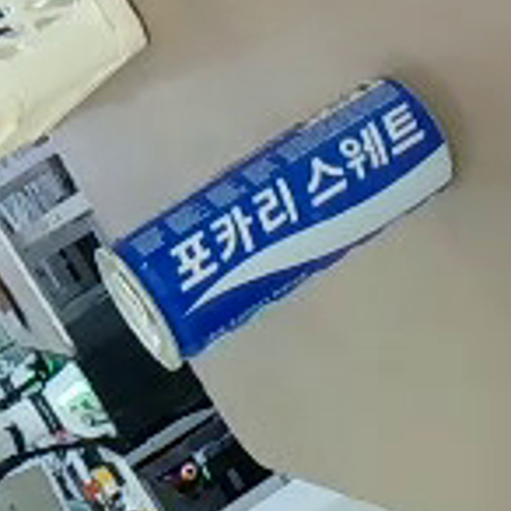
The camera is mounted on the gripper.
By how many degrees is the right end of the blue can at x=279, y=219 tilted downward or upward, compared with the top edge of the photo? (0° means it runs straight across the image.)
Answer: Up by 33°
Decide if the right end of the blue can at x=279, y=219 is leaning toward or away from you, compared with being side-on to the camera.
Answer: Away
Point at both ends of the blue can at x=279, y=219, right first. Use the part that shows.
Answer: x=433, y=119 and x=126, y=320
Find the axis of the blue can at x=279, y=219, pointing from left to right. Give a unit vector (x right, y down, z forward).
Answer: [0.80, -0.53, 0.27]
